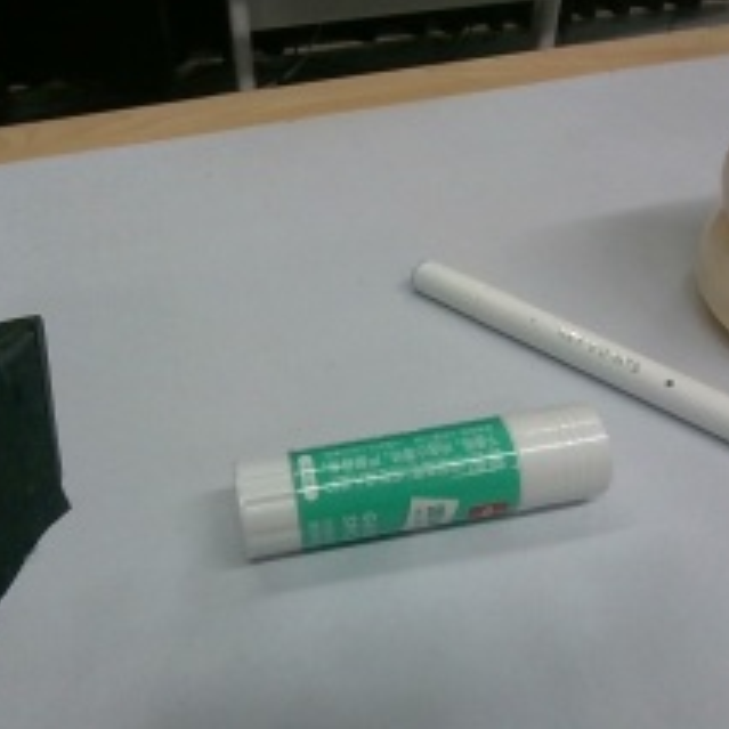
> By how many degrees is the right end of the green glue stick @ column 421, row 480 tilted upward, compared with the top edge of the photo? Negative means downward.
11
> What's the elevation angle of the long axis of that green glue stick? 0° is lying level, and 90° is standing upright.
1°
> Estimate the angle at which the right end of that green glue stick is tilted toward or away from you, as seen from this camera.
away from me by 11°
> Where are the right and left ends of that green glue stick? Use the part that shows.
column 608, row 445 and column 239, row 514
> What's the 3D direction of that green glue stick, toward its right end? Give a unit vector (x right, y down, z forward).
x=0.98, y=-0.16, z=0.13
